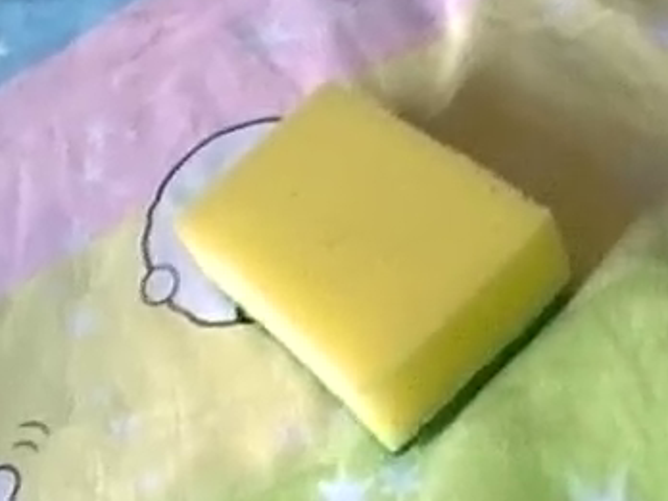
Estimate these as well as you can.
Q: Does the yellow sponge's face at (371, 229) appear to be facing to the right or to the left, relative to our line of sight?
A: To the left
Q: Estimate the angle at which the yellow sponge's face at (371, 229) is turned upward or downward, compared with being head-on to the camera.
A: 41 degrees upward
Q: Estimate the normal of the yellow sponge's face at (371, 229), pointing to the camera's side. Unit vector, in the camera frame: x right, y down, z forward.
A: [-0.35, -0.61, -0.71]
